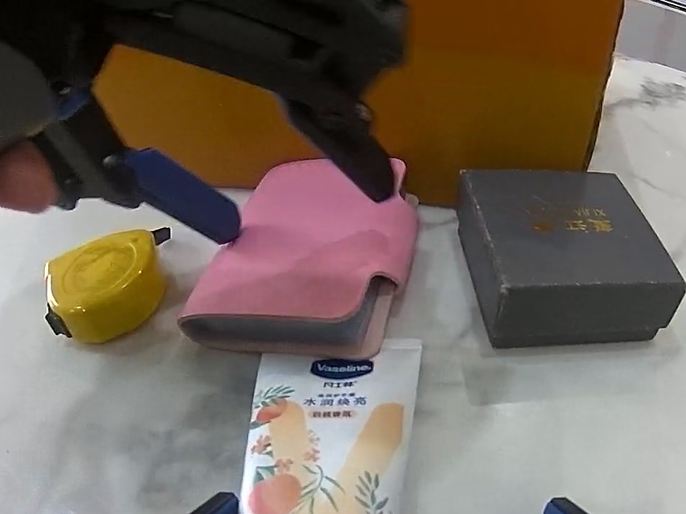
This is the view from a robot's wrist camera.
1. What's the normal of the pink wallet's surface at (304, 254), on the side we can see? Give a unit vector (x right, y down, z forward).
(-0.17, -0.76, -0.62)
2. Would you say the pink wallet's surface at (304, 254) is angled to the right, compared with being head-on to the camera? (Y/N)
N
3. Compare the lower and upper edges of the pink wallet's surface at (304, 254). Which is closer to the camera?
Lower.
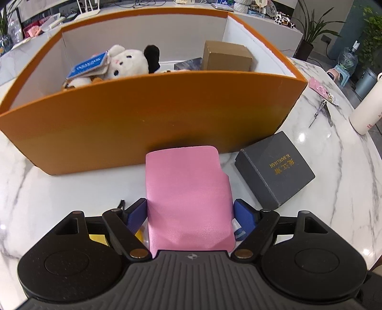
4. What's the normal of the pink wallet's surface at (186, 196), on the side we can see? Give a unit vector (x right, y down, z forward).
(-0.02, -0.56, -0.83)
